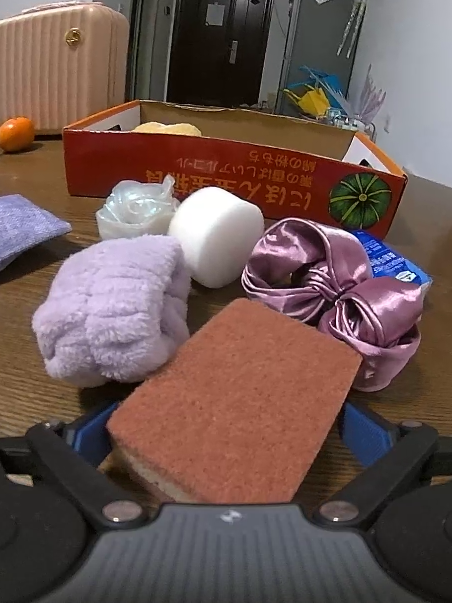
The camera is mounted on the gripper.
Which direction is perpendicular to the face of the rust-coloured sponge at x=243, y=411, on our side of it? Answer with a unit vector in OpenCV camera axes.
x=0.09, y=-0.79, z=-0.60
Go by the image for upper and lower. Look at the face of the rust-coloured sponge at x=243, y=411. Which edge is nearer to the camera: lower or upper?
Lower.
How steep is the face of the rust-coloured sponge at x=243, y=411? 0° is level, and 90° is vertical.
2°.
